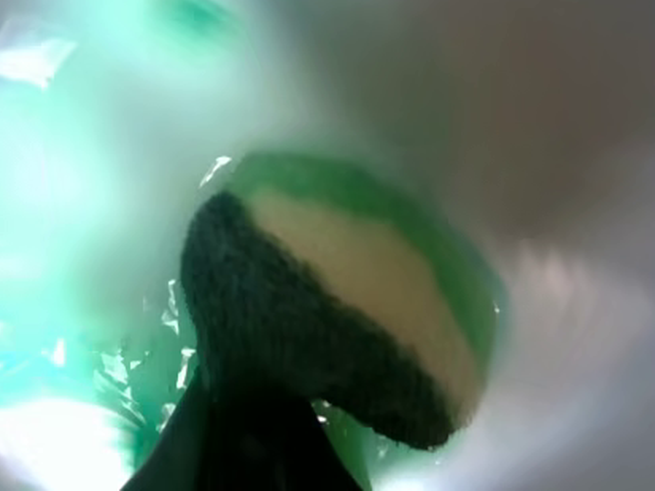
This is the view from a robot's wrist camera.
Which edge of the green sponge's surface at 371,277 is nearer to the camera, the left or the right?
left
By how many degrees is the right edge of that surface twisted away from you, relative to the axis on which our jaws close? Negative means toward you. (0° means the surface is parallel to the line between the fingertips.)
21
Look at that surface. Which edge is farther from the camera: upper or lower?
lower
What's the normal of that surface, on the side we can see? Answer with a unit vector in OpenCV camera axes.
[0.49, 0.36, -0.80]
